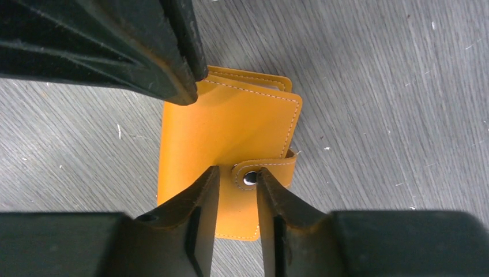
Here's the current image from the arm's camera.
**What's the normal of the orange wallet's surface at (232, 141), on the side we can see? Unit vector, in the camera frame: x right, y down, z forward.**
x=0.02, y=0.34, z=-0.94

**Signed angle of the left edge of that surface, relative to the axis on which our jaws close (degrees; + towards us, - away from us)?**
0

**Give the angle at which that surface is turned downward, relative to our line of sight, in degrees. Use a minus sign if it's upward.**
20

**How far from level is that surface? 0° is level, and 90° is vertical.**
2 degrees

